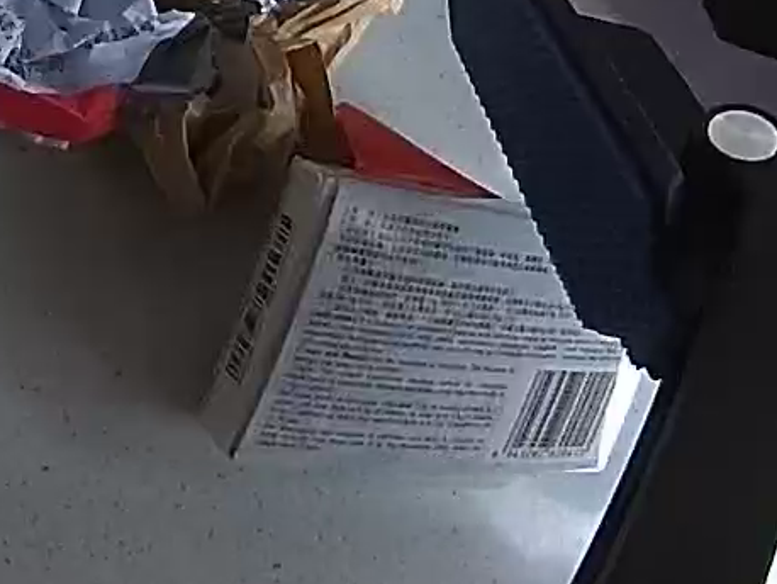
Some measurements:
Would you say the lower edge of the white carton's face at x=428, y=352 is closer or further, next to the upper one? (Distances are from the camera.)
Further
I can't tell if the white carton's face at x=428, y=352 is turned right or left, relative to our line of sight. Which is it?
Right
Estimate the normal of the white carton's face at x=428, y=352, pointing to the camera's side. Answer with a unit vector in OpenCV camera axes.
[0.49, 0.31, -0.81]
